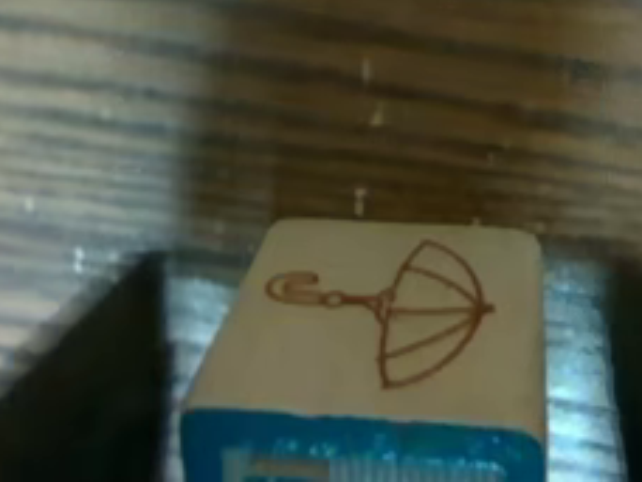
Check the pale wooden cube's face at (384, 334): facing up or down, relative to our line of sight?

Up.

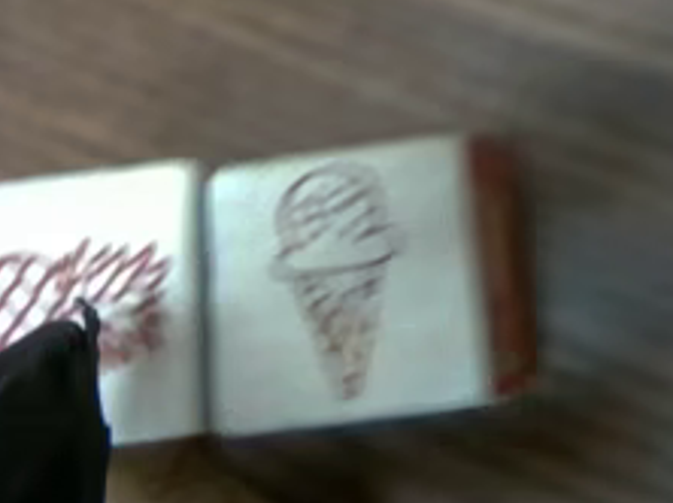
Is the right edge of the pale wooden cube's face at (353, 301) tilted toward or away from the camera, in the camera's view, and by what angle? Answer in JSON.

{"direction": "toward", "degrees": 16}

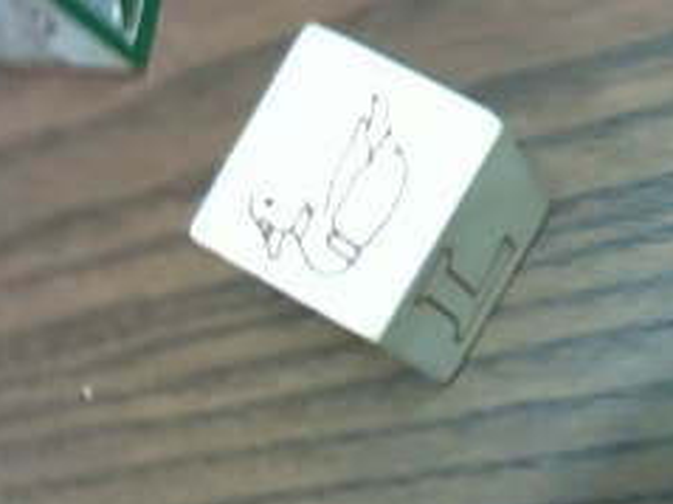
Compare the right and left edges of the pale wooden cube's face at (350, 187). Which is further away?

The left edge.

